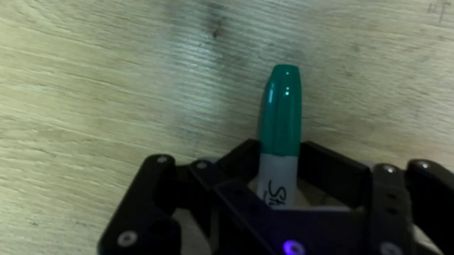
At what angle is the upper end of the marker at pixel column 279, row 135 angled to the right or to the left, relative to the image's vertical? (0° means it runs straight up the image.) to the right by 3 degrees
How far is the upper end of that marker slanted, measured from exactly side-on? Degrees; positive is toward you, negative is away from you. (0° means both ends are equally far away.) 0
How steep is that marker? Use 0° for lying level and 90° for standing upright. 2 degrees
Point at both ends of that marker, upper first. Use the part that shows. column 283, row 64 and column 276, row 208
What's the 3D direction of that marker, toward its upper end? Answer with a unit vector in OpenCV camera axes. (0.06, -1.00, 0.03)
